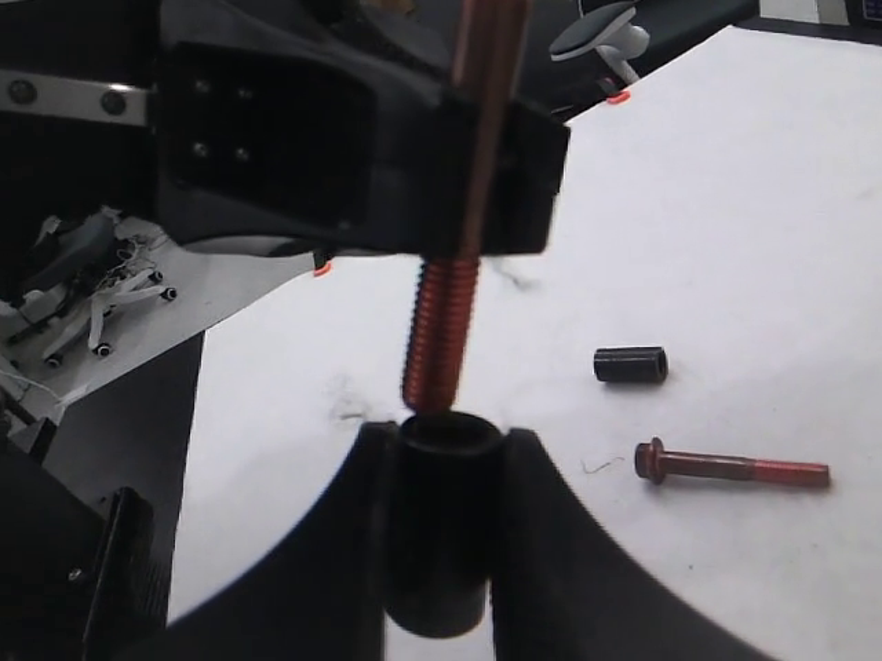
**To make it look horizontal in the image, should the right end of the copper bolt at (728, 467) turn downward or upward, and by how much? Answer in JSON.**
{"turn": "up", "degrees": 5}

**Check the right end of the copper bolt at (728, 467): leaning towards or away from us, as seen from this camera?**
towards

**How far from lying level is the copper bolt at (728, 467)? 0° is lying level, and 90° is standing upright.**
2°

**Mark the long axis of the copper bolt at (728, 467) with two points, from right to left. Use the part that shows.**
(830, 476) and (635, 459)

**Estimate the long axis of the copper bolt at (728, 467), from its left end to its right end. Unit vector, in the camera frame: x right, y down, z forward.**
(0.81, -0.03, -0.58)

